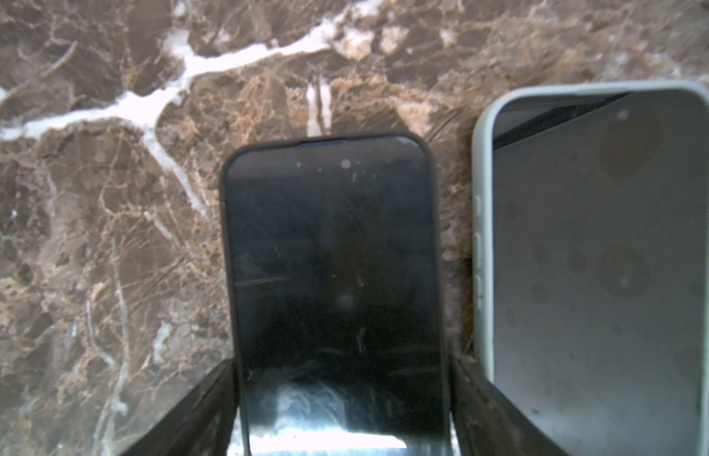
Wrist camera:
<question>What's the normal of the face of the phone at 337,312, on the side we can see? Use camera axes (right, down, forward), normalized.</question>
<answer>[0.01, 0.03, -1.00]</answer>
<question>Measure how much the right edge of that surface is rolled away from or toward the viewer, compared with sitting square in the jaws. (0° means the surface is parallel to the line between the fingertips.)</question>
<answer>toward by 2°</answer>
